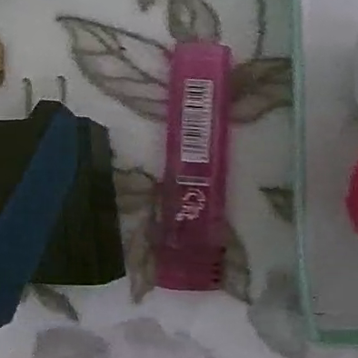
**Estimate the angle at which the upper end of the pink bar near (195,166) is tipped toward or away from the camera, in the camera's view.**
0°.

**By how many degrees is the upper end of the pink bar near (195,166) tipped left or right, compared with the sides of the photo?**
3° right.

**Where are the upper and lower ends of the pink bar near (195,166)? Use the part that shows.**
(203,39) and (188,291)

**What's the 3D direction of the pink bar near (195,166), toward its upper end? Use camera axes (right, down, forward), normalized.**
x=0.07, y=-1.00, z=-0.03

